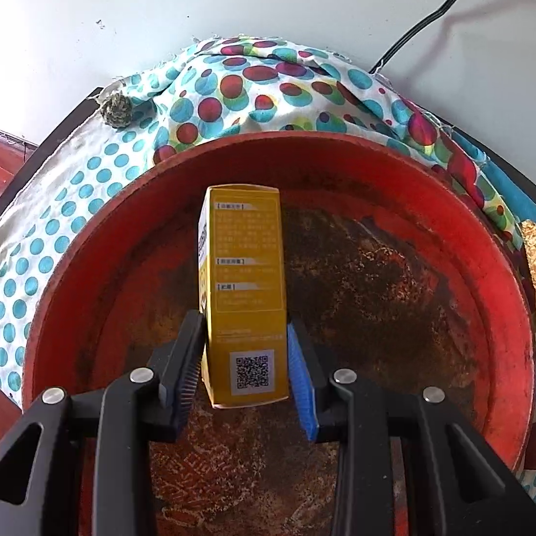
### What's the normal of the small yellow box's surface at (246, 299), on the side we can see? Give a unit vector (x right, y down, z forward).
[0.24, -0.18, -0.95]

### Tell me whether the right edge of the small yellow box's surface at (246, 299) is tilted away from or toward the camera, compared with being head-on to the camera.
Away from the camera

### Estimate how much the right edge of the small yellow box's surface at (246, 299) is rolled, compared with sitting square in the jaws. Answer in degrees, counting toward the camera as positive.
-8

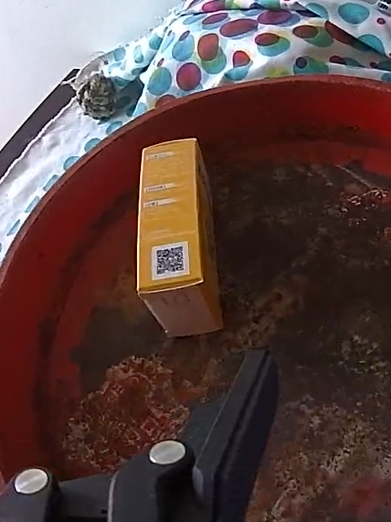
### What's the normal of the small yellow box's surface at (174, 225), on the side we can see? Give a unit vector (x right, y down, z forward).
[-0.23, -0.50, -0.83]

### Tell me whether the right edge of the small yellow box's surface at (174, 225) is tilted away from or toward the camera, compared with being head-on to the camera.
Toward the camera

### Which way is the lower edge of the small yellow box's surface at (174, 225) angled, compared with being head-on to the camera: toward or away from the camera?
Toward the camera

